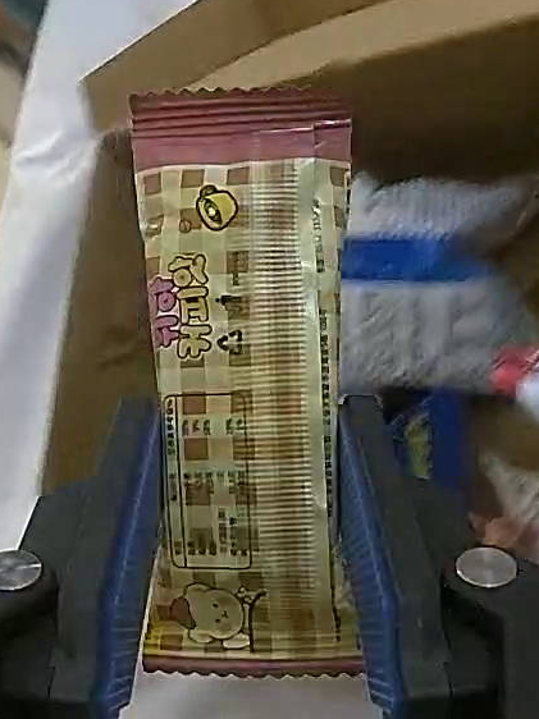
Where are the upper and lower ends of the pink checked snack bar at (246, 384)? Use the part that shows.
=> (243, 89) and (249, 677)
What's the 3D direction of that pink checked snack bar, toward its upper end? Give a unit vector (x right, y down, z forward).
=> x=-0.01, y=-1.00, z=0.04
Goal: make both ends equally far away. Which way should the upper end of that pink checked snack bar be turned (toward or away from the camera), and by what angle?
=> Turn it 1 deg toward the camera.
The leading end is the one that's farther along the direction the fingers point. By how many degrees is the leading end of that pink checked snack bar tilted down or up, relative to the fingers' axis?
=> 63 deg up.
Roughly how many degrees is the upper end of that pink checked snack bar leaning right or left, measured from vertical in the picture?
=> 1 deg left.
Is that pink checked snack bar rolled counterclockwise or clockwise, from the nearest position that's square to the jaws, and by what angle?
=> 1 deg counterclockwise.
